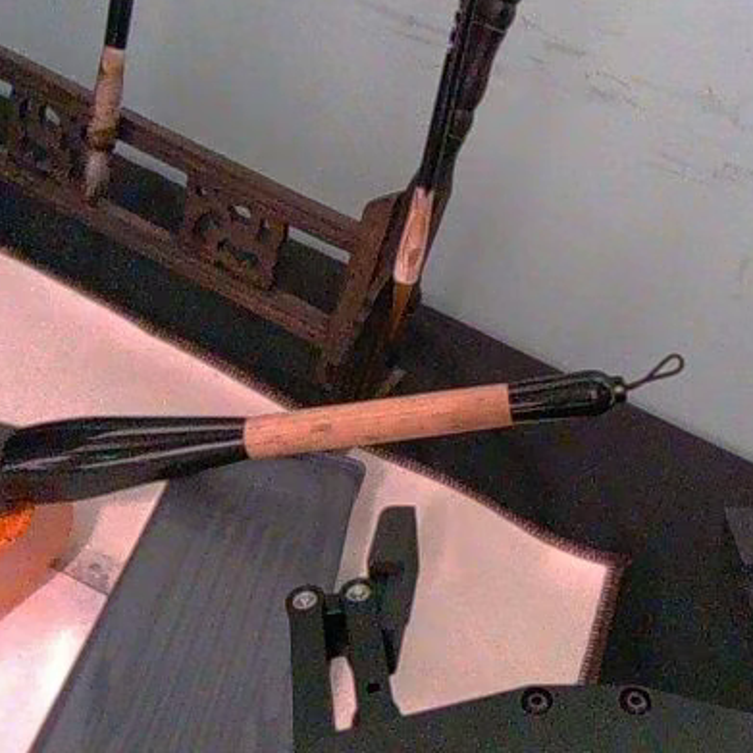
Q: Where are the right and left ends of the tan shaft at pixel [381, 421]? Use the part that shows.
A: [509, 405] and [244, 439]
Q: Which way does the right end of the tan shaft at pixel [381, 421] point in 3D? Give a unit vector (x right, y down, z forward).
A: [0.97, -0.12, -0.19]
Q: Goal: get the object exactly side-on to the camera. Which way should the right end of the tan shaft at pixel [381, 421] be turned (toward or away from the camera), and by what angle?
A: turn it away from the camera by 11°
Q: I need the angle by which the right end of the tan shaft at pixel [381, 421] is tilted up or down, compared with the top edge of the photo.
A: up by 7°
